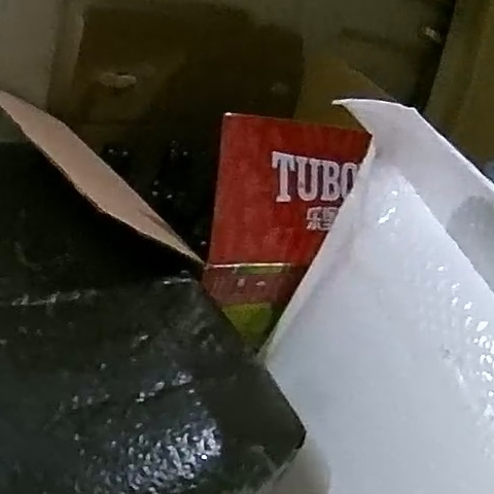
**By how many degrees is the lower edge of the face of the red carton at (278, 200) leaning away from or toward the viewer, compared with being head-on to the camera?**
8° away from the viewer

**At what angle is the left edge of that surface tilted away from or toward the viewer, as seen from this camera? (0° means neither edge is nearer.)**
43° toward the viewer

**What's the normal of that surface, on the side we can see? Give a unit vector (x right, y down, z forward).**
x=0.64, y=0.15, z=-0.75

